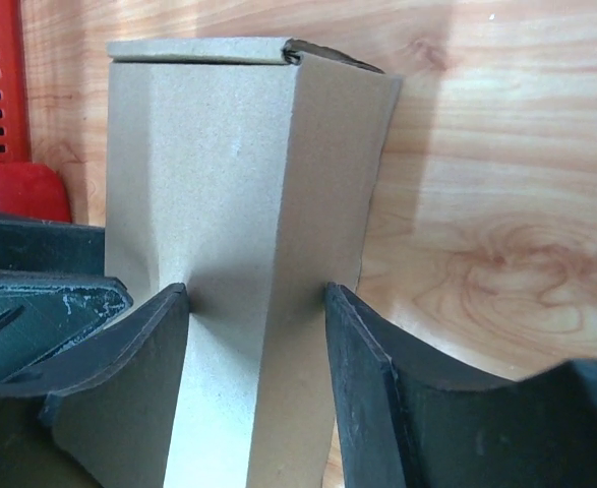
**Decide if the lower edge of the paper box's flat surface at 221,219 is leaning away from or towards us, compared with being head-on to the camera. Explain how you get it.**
Normal (right, down, forward): x=-0.59, y=0.16, z=-0.79
Result: away from us

